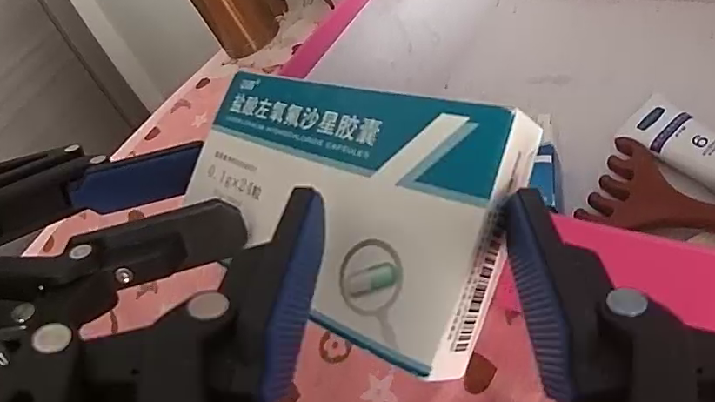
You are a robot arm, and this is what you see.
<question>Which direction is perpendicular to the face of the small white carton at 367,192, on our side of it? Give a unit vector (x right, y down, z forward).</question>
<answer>(-0.61, -0.19, -0.77)</answer>
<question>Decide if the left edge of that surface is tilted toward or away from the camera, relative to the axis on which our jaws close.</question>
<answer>away from the camera</answer>
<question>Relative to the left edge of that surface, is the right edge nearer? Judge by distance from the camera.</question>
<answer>yes</answer>
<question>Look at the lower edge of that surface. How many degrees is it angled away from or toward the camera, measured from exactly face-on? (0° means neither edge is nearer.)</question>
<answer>toward the camera by 14°</answer>
